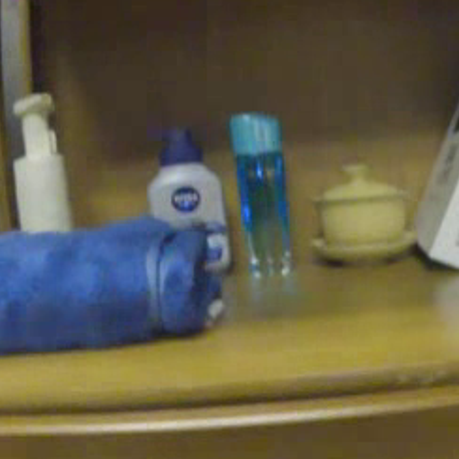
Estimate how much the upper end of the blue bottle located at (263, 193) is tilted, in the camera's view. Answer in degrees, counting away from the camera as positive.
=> -9
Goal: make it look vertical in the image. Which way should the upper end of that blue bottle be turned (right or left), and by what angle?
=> turn it 6 deg right
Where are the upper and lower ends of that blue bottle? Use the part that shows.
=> (255, 112) and (272, 275)
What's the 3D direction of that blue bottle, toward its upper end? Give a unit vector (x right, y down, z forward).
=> x=-0.11, y=-0.97, z=-0.21
